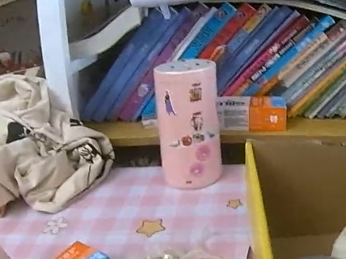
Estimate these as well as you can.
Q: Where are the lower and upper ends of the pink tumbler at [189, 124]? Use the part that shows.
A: [196, 188] and [184, 60]
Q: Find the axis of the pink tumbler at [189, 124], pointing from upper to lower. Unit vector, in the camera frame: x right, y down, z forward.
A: (0.12, 0.94, 0.33)
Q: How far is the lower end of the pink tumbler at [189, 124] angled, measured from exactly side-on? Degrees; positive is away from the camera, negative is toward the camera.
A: 20
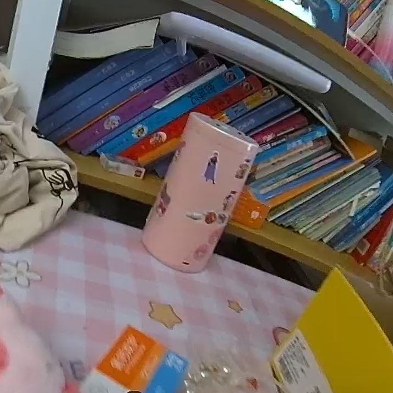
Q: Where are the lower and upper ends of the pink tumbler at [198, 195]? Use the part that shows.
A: [165, 264] and [228, 125]
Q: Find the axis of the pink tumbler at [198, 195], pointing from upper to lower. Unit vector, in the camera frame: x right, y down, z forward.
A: (-0.42, 0.86, 0.28)
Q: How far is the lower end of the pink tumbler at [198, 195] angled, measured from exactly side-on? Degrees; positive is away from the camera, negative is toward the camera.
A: 17
